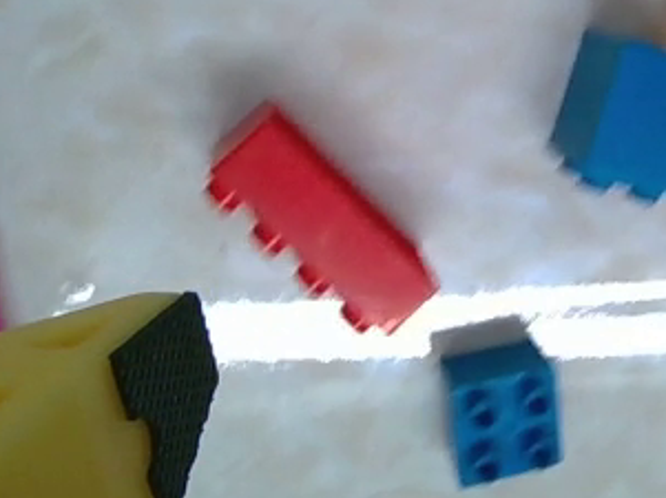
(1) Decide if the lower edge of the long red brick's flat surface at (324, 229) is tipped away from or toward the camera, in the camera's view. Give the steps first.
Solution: Normal (right, down, forward): [0.08, 0.32, -0.95]
Result: away from the camera
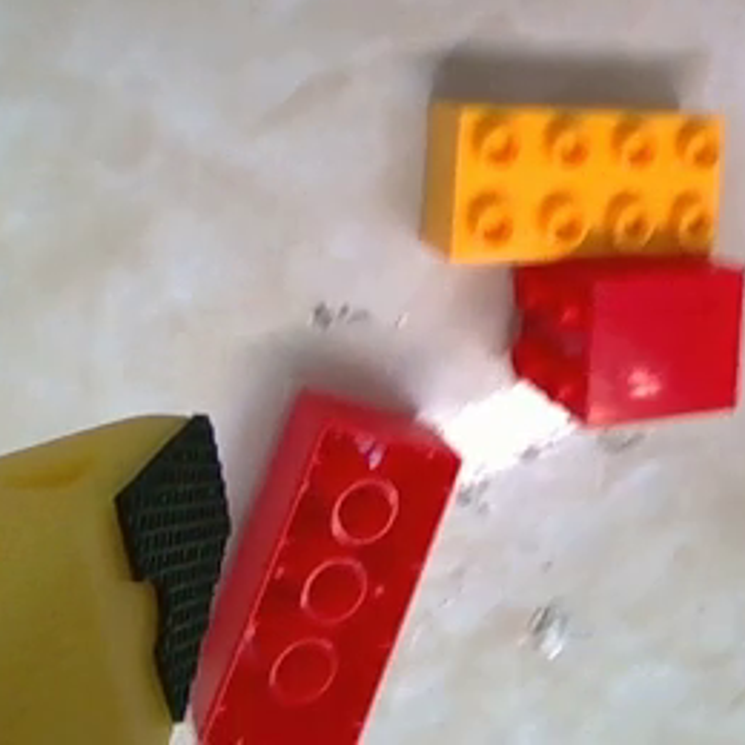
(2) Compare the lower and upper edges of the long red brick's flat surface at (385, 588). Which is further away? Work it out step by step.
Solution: Normal (right, down, forward): [0.26, 0.29, -0.92]
Result: the lower edge
